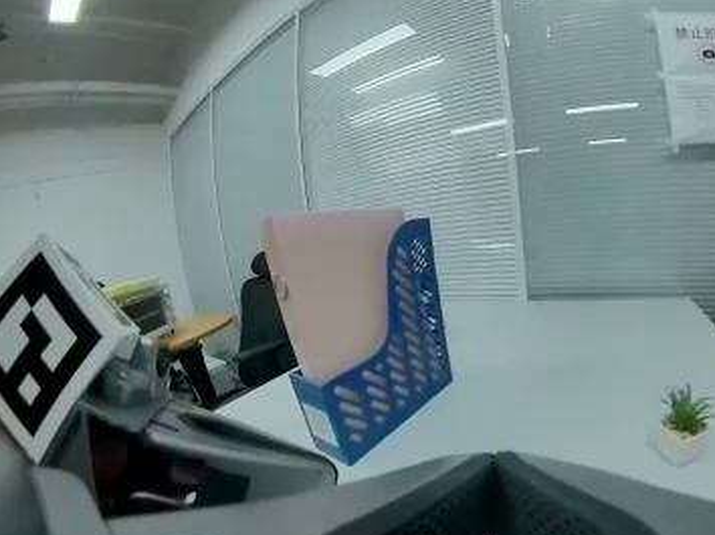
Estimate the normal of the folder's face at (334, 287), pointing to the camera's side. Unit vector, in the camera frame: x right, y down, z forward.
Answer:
[0.58, -0.11, -0.81]
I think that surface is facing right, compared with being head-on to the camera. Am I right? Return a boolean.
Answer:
True
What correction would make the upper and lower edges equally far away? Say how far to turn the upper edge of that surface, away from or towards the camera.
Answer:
Turn it 5 degrees towards the camera.
